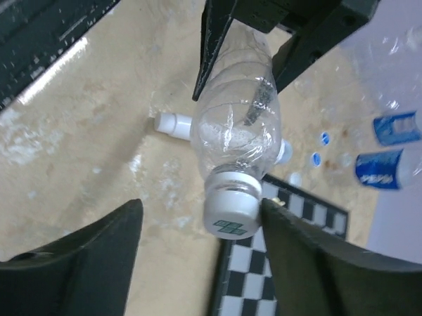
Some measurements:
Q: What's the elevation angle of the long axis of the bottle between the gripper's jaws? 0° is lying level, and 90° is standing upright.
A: 16°
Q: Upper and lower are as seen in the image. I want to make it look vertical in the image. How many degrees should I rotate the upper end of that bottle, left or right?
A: Turn it left by 5°
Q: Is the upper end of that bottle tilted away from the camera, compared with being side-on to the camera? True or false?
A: True
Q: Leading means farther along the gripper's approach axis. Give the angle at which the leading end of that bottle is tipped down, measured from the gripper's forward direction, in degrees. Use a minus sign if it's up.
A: -9
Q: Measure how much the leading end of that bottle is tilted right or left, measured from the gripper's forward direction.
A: Right by 7°
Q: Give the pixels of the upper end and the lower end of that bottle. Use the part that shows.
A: 246,20 and 228,239
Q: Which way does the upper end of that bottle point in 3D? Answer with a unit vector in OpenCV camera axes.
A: (0.11, -0.83, 0.55)
